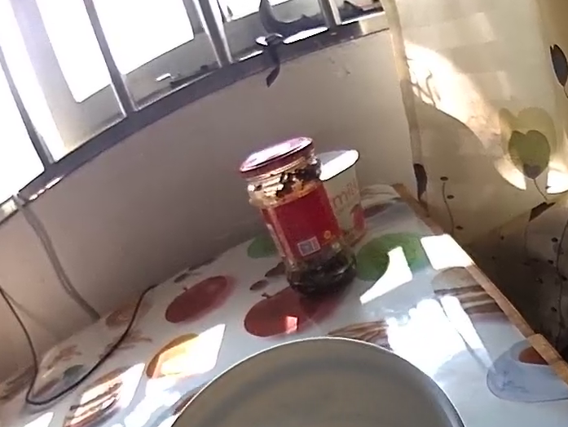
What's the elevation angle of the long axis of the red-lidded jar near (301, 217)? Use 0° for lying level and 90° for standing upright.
88°.

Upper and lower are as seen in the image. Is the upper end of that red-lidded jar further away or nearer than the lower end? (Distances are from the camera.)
Nearer.

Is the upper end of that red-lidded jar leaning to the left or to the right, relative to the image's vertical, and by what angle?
Left by 21°.

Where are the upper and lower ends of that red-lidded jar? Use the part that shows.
(273, 144) and (330, 291)

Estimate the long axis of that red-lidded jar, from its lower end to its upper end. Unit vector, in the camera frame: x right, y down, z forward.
(-0.37, -0.88, -0.28)

